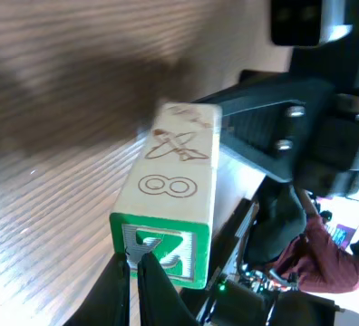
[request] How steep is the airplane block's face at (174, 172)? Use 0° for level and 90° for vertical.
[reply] 88 degrees
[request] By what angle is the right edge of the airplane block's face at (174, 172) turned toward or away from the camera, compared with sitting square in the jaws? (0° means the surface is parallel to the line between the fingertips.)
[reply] Toward by 1 degree
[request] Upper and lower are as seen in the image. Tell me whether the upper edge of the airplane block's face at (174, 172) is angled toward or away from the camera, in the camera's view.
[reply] Away
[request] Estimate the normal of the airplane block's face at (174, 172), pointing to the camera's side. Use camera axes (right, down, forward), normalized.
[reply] (0.09, -0.82, -0.57)
